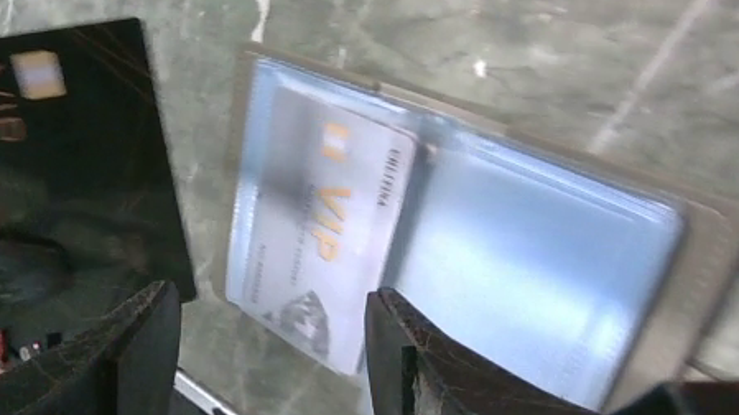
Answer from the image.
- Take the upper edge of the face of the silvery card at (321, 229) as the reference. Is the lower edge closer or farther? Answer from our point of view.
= farther
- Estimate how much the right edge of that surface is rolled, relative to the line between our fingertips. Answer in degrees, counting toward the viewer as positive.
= 41
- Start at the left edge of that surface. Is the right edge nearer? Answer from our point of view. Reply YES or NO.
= YES
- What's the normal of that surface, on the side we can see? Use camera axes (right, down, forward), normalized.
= (-0.57, 0.21, -0.79)
